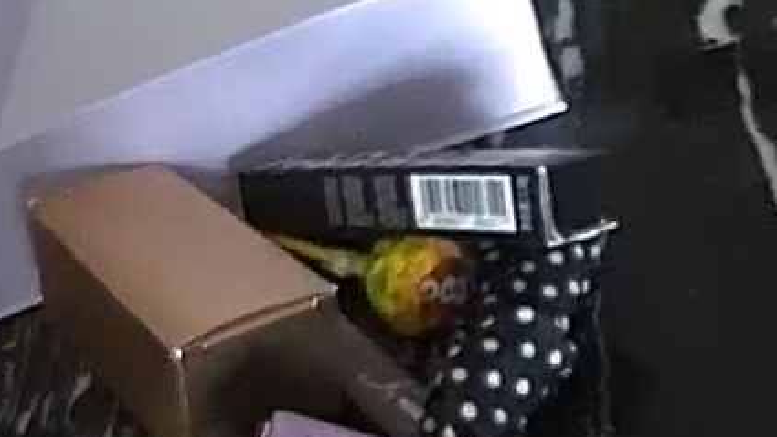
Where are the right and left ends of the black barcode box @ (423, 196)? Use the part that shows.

(611, 192) and (236, 203)

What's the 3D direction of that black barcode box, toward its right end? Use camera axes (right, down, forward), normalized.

x=0.68, y=0.00, z=-0.73

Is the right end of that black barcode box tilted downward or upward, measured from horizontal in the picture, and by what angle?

Up by 2°.

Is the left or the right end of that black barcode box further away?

Left.

